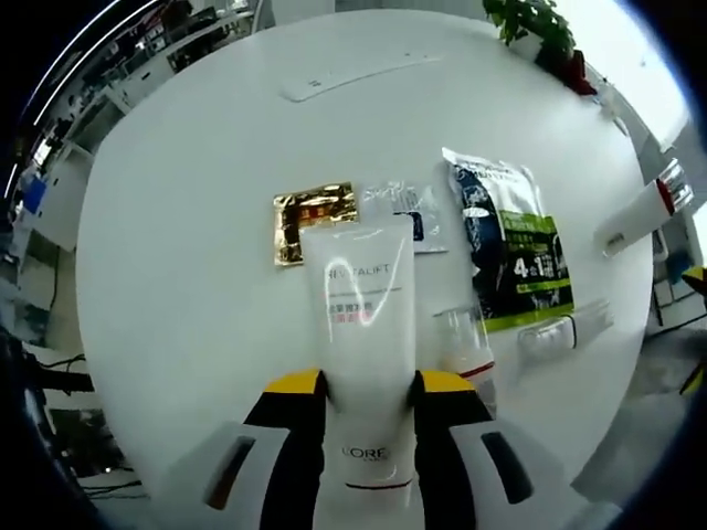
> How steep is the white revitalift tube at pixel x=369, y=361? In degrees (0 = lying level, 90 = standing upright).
21 deg
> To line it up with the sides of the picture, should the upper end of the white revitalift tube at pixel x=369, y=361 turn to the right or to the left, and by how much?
turn it right by 4 deg
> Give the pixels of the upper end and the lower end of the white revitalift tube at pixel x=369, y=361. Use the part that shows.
x=359, y=218 and x=379, y=500
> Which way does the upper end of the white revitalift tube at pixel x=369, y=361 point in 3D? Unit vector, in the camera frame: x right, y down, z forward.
[-0.08, -1.00, -0.04]
